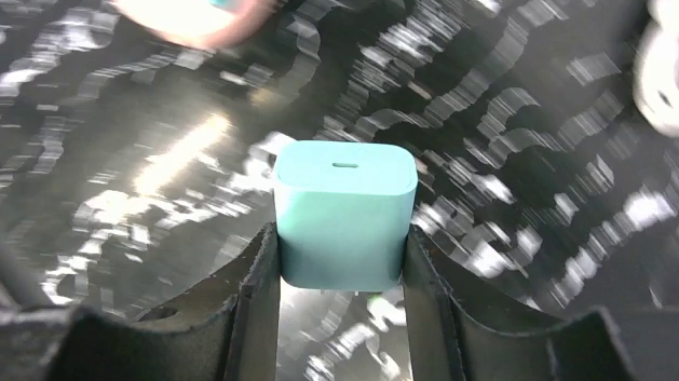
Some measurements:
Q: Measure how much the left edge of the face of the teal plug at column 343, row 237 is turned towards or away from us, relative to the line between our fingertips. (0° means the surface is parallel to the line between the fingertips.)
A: Away from us by 2 degrees
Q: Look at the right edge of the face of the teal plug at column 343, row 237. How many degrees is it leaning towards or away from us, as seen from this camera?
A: Towards us by 3 degrees
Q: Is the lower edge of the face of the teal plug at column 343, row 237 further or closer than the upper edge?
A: Further
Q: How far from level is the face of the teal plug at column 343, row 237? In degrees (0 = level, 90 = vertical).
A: 34 degrees
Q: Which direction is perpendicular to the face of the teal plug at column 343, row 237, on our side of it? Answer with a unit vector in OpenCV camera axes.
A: (-0.05, 0.59, -0.80)
